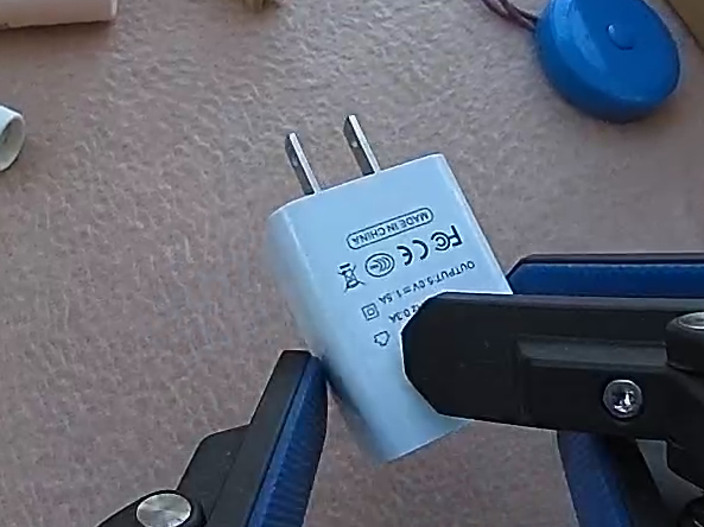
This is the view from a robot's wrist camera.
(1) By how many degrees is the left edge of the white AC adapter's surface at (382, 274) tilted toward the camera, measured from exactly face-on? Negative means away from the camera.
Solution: 12
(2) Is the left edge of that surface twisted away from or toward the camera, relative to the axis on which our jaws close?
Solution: toward the camera
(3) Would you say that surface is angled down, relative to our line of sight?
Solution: no
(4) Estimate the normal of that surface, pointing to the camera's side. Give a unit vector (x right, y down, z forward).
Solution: (0.16, -0.23, -0.96)
